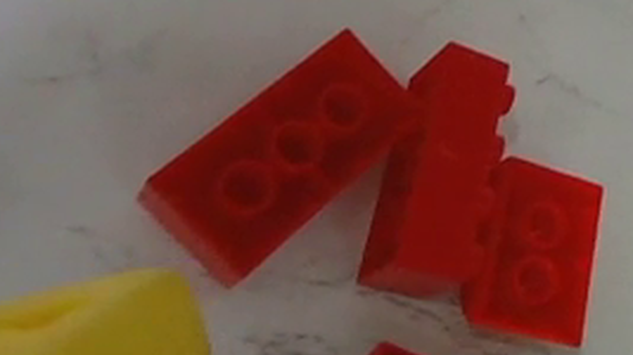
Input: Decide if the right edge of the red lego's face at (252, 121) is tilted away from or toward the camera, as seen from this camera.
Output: Away.
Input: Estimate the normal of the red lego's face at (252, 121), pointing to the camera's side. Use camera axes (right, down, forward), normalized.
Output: x=0.30, y=-0.18, z=-0.94
